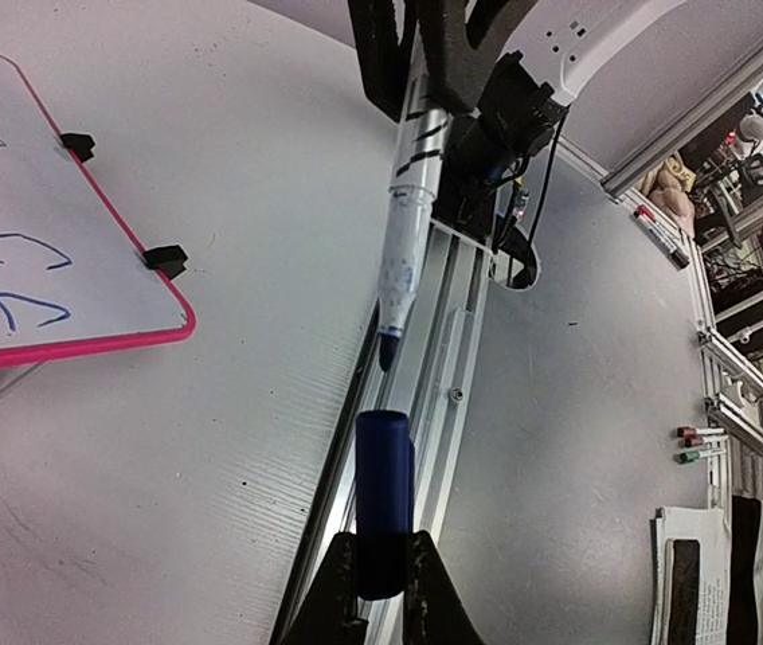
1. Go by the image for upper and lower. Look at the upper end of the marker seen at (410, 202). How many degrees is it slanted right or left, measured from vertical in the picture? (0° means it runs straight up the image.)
7° right.
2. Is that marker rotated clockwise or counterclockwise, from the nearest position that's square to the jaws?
Clockwise.
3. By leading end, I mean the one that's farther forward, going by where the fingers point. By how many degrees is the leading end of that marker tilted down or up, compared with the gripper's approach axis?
65° up.
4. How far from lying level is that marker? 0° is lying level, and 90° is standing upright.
28°.
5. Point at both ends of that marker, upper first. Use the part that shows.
(431, 34) and (388, 370)
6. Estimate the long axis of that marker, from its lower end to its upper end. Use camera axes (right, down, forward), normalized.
x=0.13, y=-0.99, z=-0.03
